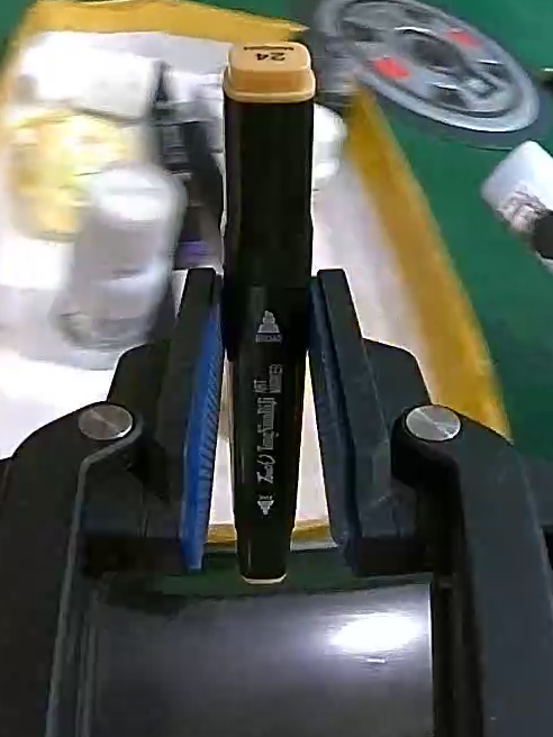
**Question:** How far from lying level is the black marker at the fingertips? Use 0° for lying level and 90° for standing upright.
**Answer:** 54°

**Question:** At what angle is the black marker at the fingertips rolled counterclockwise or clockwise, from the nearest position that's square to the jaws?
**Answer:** 0°

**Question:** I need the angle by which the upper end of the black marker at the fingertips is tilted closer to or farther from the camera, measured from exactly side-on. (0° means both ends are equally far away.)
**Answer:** Closer to the camera by 24°

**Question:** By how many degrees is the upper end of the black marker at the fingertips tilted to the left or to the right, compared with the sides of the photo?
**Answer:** 0°

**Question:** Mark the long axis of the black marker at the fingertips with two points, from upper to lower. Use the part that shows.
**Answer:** column 269, row 43 and column 266, row 581

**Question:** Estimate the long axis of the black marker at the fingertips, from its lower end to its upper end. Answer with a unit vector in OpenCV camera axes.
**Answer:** [0.01, -0.91, -0.42]

